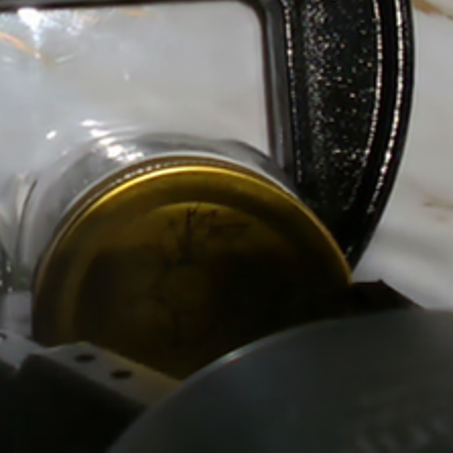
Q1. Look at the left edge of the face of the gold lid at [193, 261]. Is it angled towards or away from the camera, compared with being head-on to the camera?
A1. towards

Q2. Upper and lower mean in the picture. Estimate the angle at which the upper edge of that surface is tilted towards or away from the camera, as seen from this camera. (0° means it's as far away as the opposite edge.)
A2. 13° towards

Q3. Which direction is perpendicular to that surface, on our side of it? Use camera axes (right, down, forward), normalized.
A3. [0.24, 0.18, -0.95]

